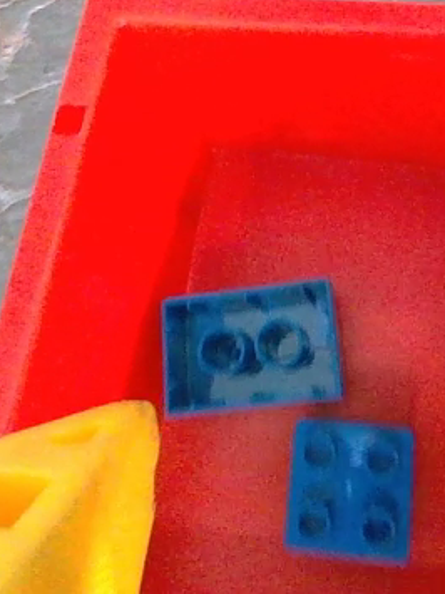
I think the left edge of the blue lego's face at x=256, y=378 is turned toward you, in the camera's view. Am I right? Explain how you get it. Normal (right, down, forward): [-0.32, -0.14, -0.94]
Result: Nope.
